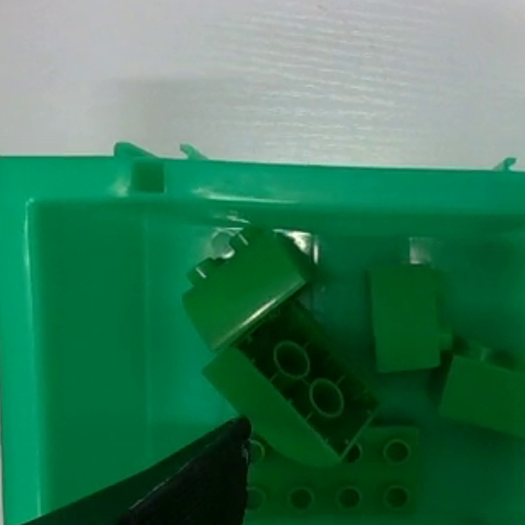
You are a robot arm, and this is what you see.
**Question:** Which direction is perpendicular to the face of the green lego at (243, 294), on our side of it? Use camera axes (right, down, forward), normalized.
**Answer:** [-0.36, -0.11, -0.93]

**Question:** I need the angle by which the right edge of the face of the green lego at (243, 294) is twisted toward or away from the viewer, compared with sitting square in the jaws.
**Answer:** 8° toward.

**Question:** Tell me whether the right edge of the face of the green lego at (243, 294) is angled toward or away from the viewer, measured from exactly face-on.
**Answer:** Toward.

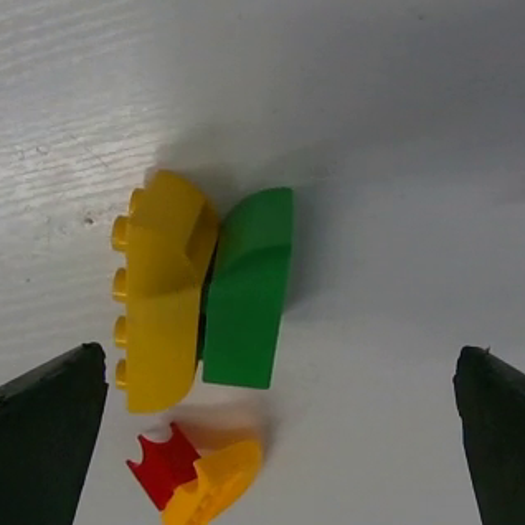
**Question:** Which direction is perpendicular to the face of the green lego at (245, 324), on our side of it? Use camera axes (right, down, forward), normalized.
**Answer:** [-0.05, 0.53, -0.85]

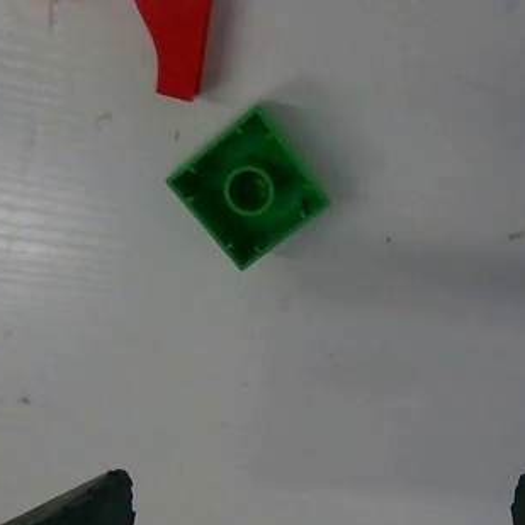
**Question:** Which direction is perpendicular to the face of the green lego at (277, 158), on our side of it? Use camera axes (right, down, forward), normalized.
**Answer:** [-0.10, 0.12, -0.99]

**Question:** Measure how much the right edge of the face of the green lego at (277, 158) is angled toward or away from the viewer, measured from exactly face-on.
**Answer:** 4° toward.

